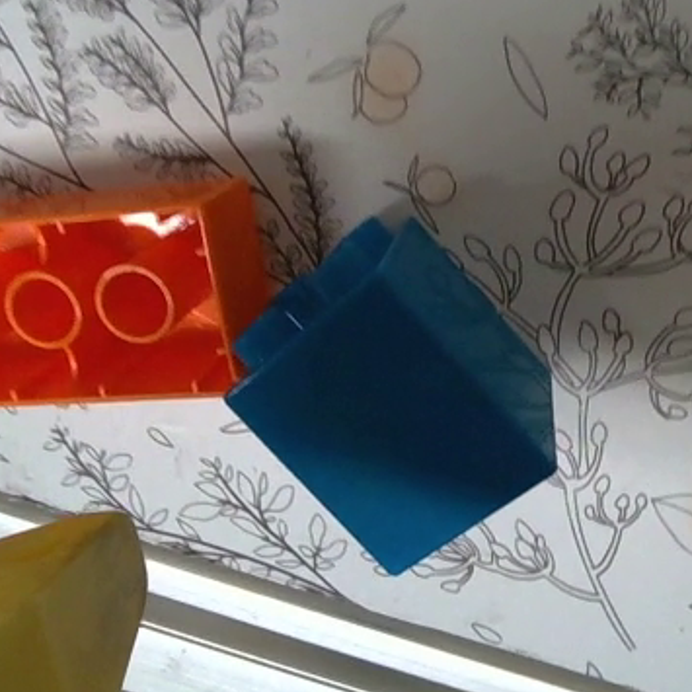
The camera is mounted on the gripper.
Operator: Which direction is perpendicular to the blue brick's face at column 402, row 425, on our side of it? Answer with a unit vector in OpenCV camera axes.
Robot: (-0.18, 0.41, -0.89)
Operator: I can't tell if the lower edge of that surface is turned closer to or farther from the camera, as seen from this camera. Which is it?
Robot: Farther from the camera
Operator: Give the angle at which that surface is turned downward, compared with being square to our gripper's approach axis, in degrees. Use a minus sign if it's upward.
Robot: -8
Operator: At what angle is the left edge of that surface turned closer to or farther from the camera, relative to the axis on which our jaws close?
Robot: 5 deg farther from the camera
